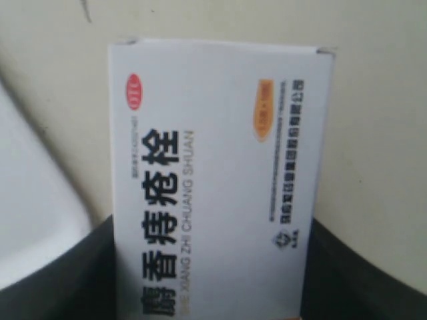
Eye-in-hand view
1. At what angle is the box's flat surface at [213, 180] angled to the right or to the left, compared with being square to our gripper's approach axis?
To the right by 1°.
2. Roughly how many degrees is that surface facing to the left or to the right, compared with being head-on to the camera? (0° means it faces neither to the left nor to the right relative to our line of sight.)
To the right by 1°.
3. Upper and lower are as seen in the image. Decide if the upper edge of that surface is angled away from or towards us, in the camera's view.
Towards us.
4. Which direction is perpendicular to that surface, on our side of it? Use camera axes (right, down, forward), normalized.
[0.02, 0.31, -0.95]
